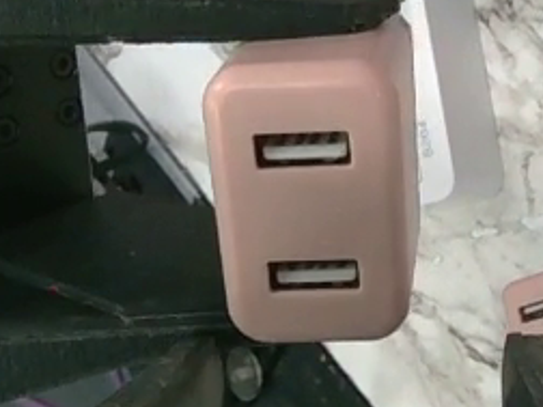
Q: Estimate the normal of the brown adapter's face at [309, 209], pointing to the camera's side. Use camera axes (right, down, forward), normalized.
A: x=-0.17, y=0.36, z=-0.92
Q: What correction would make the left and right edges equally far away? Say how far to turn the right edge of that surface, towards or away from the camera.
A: turn it away from the camera by 9°
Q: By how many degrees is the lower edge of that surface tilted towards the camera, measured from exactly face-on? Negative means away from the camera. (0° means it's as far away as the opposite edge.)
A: -21
